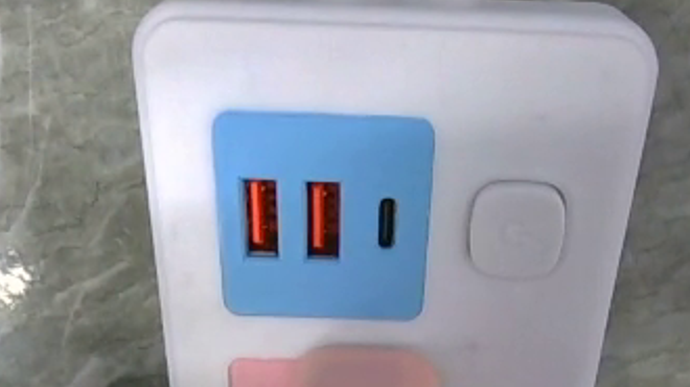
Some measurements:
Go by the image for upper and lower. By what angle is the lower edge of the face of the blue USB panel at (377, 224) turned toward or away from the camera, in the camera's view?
Away from the camera by 18 deg.
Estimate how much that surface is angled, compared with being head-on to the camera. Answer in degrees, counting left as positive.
1
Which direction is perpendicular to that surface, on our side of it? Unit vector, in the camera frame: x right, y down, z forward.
[-0.05, 0.28, -0.96]
